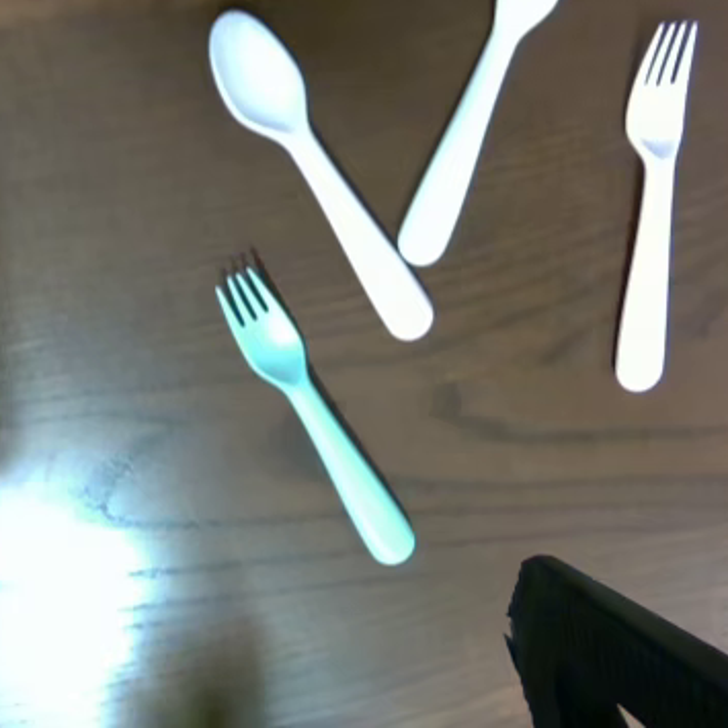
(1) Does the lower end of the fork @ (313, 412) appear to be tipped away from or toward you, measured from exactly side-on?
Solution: away
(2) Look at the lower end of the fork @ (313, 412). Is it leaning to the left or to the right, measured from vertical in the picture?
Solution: right
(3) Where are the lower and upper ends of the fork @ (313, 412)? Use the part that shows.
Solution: (405, 559) and (228, 276)
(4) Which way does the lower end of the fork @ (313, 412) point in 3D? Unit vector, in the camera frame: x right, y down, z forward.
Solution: x=0.48, y=0.82, z=0.31
